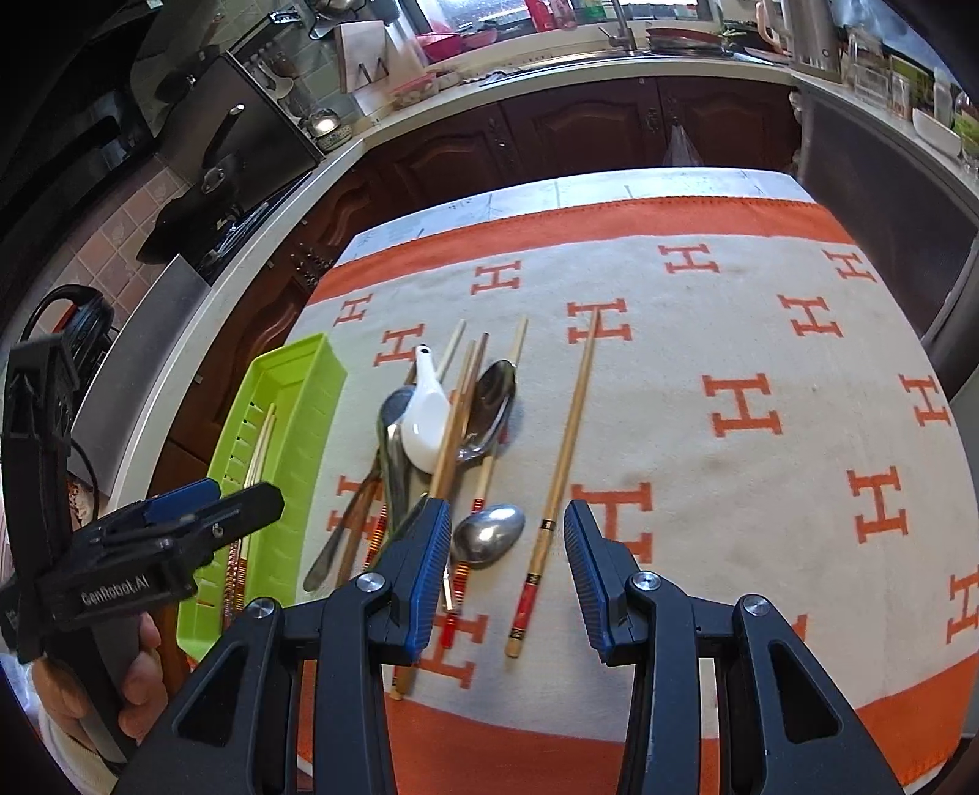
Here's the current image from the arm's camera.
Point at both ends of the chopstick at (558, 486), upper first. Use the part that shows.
(596, 311) and (509, 657)
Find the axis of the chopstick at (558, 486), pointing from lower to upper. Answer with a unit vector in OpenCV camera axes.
x=0.30, y=-0.83, z=0.47
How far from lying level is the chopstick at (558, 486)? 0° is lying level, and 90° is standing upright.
0°
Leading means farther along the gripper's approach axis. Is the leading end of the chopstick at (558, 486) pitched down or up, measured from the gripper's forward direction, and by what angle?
49° up
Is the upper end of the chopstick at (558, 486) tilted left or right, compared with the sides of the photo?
Right
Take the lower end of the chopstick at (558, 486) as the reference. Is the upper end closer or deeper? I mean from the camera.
Deeper
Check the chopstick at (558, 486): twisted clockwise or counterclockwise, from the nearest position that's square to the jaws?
Clockwise
